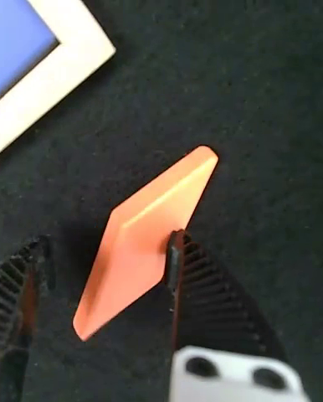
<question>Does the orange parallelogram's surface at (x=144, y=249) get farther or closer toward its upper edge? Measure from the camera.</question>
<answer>closer</answer>
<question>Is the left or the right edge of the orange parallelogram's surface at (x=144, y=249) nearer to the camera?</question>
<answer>the left edge</answer>
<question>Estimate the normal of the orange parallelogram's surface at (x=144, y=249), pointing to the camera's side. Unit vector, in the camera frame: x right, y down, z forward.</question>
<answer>(0.49, 0.54, -0.69)</answer>
